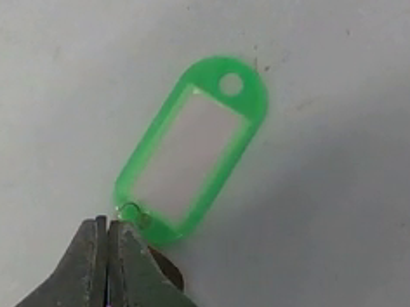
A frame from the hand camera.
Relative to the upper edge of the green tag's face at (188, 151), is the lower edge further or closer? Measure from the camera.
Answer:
closer
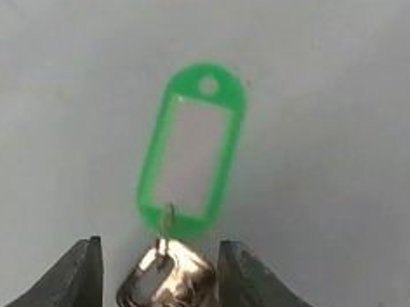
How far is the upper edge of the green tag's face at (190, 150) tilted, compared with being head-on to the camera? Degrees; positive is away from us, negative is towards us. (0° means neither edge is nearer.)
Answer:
17
